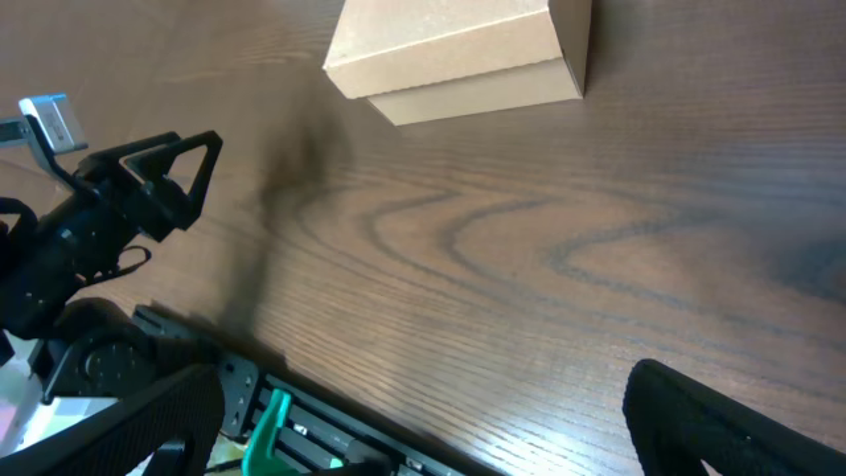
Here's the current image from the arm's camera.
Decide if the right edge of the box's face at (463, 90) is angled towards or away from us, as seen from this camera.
towards us
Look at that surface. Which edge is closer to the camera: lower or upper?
the upper edge
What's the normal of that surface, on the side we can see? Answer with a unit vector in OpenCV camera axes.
[-0.17, 0.97, -0.18]
